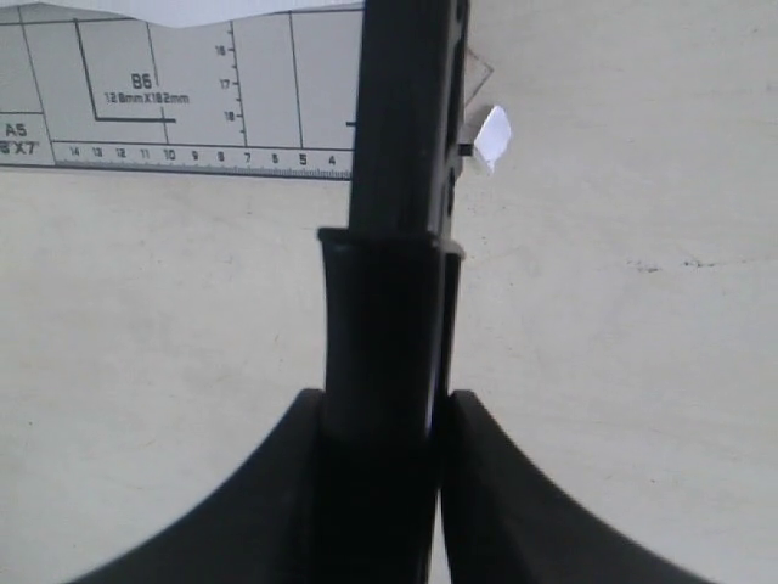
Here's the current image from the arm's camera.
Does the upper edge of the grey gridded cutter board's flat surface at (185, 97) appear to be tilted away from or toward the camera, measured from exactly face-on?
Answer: Toward.
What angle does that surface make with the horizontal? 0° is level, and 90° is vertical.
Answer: 1 deg.
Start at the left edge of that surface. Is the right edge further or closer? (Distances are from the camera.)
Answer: Closer.
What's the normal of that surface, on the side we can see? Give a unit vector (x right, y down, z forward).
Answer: (-0.27, 0.43, -0.86)
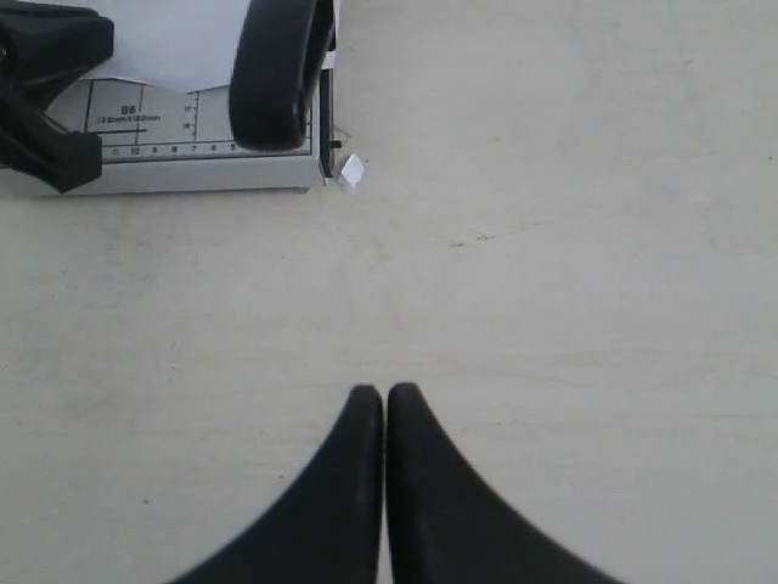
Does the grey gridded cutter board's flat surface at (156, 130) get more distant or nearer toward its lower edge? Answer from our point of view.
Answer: Nearer.
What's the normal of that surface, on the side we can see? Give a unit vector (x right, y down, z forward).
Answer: (-0.03, -0.25, -0.97)
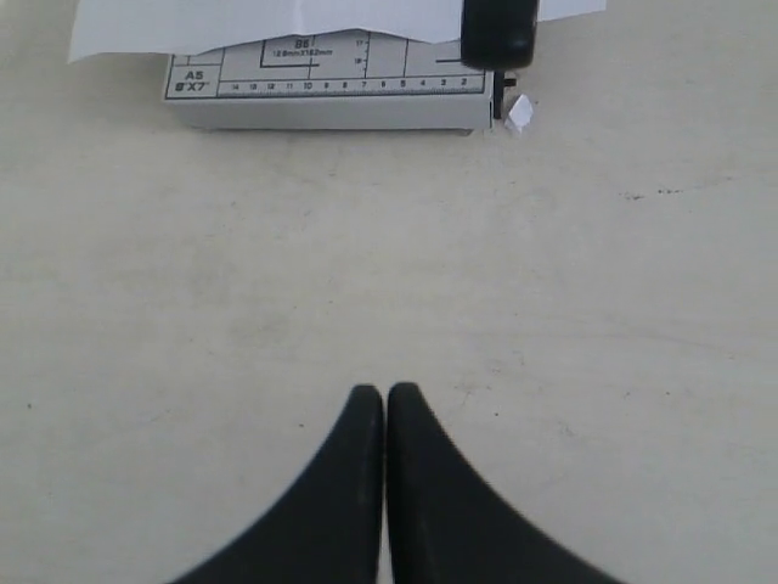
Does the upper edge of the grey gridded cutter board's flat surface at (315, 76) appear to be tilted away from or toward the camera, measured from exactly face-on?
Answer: Away.
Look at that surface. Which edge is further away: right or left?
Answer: Left.
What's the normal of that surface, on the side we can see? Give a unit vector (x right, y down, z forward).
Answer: (-0.19, -0.19, -0.96)
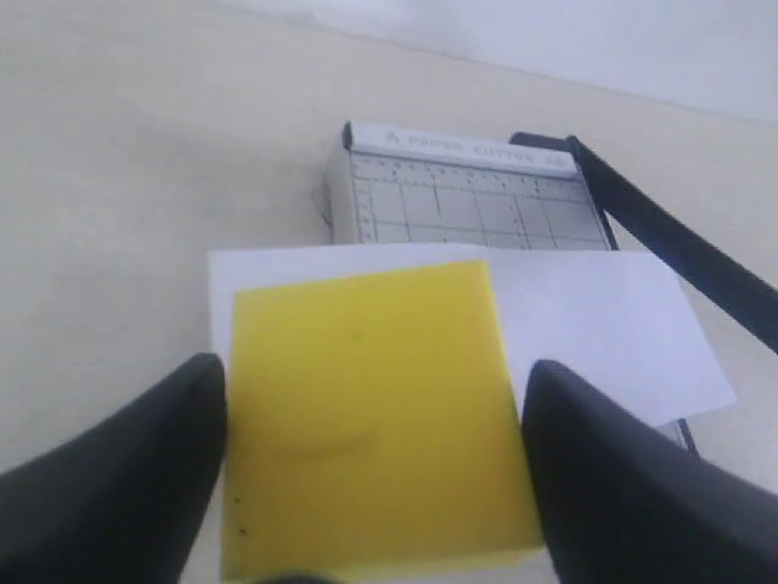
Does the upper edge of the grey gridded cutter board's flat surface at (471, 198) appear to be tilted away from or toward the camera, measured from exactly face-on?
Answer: Away.
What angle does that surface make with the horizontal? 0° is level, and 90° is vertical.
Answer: 1 deg.
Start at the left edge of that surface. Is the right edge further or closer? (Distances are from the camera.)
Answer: Further.
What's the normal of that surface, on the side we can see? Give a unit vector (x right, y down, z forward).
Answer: (0.36, -0.48, -0.80)
